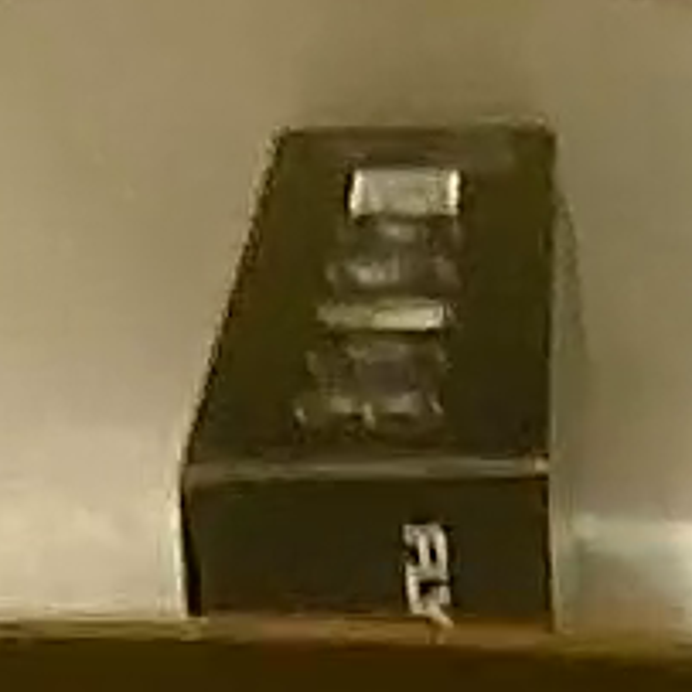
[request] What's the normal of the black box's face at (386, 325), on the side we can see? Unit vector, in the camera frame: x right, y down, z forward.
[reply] x=-0.09, y=-0.91, z=-0.41
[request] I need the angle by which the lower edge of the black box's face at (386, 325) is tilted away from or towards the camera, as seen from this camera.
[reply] 66° towards
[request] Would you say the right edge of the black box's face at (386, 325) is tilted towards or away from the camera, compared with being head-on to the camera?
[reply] Towards
